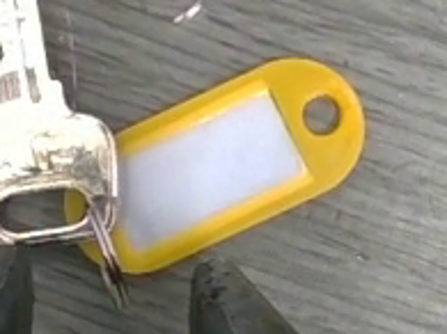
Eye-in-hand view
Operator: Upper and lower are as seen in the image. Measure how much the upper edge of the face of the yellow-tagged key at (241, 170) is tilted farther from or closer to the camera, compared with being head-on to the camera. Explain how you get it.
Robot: Normal (right, down, forward): [0.08, 0.07, -0.99]
Result: 4° closer.
